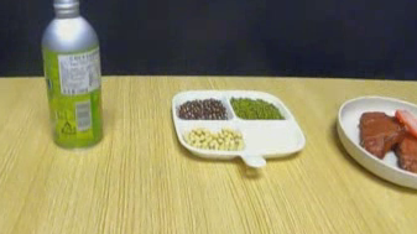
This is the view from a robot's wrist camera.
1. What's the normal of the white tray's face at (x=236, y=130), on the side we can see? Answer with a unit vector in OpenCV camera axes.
x=0.07, y=-0.86, z=-0.51
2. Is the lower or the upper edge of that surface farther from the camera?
the upper edge
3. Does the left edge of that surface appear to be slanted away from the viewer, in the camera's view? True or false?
false
